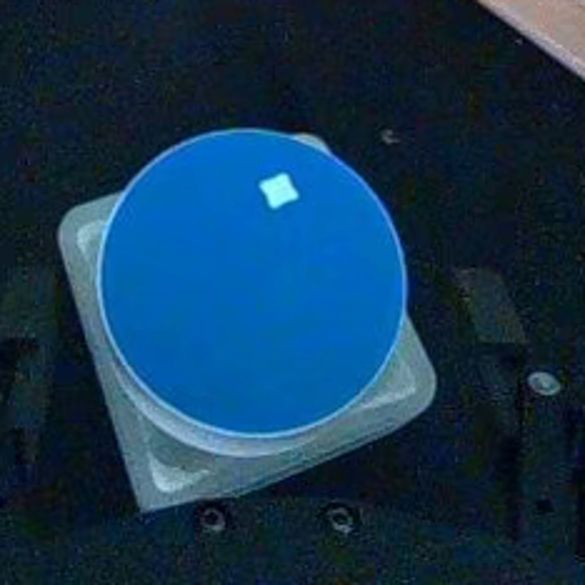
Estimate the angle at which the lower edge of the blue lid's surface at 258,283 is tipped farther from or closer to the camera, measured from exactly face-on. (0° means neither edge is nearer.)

14° closer to the camera.

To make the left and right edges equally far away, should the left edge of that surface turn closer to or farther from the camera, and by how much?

Turn it 3° farther from the camera.

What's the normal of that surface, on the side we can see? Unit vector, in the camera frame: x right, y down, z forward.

[0.09, -0.24, -0.97]

